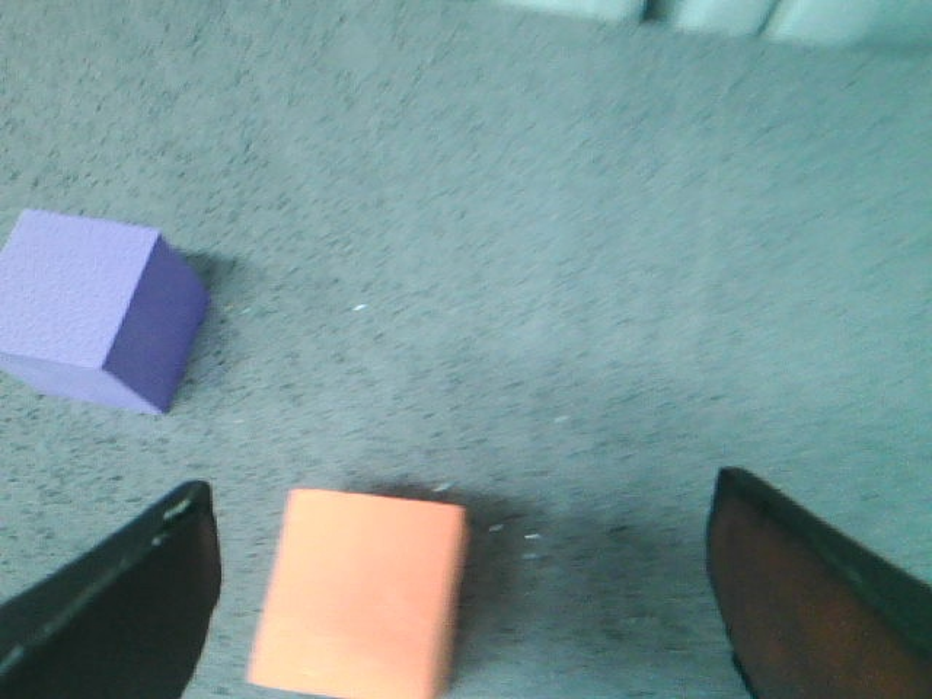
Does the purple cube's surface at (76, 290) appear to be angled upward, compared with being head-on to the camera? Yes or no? Yes
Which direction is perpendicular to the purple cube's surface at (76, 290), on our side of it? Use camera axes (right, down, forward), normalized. (-0.03, -0.37, -0.93)
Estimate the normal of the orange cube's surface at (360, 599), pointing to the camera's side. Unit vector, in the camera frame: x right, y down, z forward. (-0.02, -0.38, -0.92)
